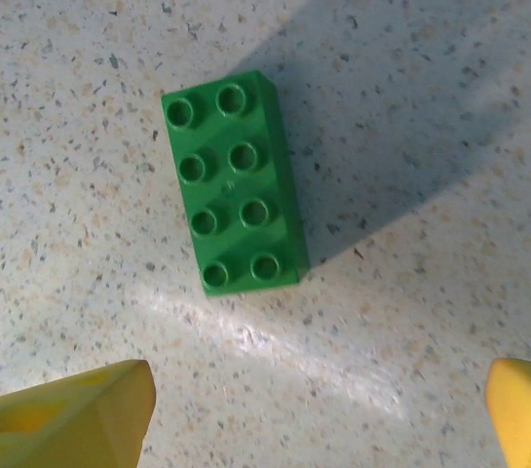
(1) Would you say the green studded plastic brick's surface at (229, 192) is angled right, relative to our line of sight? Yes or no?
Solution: no
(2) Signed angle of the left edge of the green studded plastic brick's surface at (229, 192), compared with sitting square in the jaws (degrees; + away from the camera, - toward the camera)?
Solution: 10
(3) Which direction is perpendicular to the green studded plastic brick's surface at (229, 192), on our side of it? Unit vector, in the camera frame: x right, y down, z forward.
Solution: (-0.30, 0.13, -0.95)
